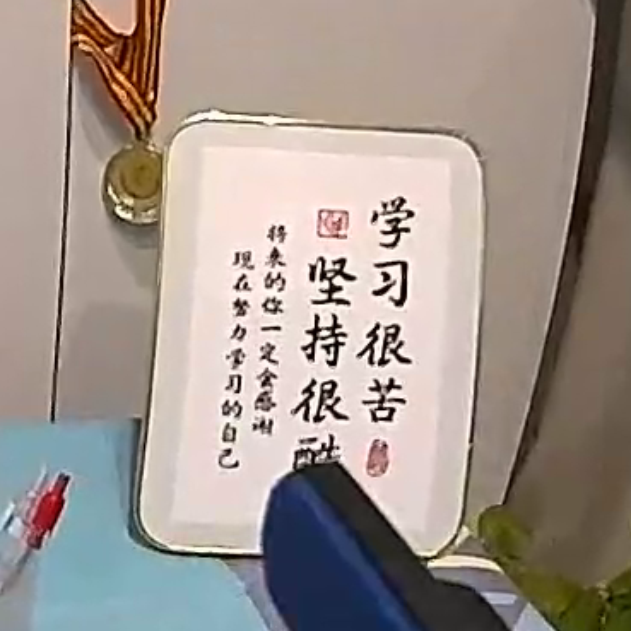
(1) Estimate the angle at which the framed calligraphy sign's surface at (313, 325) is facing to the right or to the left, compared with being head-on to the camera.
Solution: 12° right
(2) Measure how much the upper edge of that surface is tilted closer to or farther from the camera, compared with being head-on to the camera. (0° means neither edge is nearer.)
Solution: 1° farther
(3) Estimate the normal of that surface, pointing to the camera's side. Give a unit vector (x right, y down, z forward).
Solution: [0.20, -0.03, -0.98]
